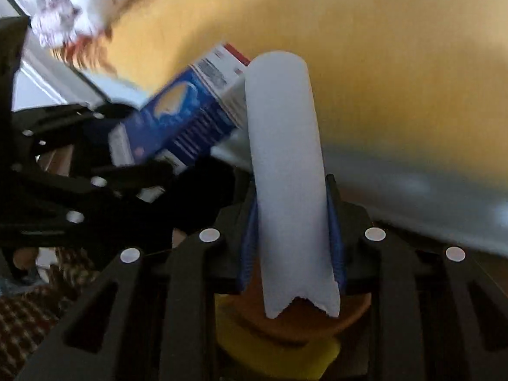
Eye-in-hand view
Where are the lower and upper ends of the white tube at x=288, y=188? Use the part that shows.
x=304, y=321 and x=274, y=51
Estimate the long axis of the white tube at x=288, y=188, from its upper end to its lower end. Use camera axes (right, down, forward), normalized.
(0.08, 0.99, -0.11)
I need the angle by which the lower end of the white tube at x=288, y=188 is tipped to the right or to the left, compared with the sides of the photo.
6° right
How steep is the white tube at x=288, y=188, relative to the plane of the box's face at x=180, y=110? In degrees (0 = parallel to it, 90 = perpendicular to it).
15°
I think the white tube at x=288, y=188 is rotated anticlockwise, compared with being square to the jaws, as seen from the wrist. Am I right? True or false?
true
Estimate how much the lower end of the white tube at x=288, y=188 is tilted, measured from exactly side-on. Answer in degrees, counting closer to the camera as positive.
8
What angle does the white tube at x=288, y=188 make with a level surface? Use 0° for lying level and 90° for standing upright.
9°
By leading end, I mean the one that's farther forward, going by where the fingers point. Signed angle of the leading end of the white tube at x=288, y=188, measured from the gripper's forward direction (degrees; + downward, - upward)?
-55
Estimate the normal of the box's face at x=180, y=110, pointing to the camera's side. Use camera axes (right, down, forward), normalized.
(-0.38, -0.32, -0.87)
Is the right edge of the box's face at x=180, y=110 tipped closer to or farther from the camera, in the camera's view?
closer
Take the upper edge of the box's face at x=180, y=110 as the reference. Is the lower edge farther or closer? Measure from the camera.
closer
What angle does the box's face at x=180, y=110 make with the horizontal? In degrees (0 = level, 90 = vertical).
6°
